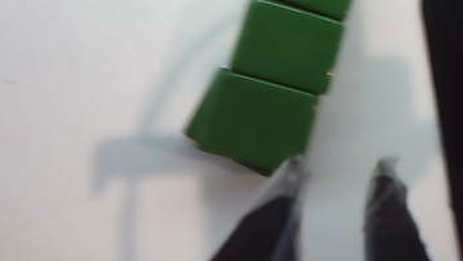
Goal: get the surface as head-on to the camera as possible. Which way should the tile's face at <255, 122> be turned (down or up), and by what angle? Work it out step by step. Normal (right, down, forward): (-0.03, 0.03, -1.00)
Result: Turn it 1° up
